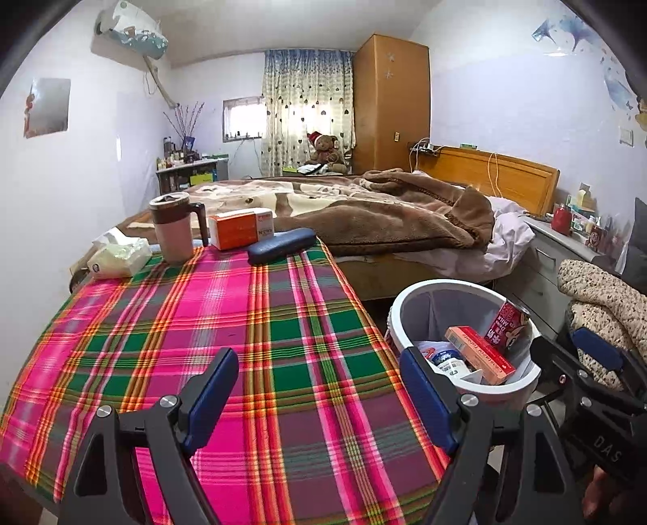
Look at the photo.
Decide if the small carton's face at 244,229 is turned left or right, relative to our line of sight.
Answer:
Right
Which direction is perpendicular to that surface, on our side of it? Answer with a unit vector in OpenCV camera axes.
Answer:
(0.59, 0.25, -0.77)
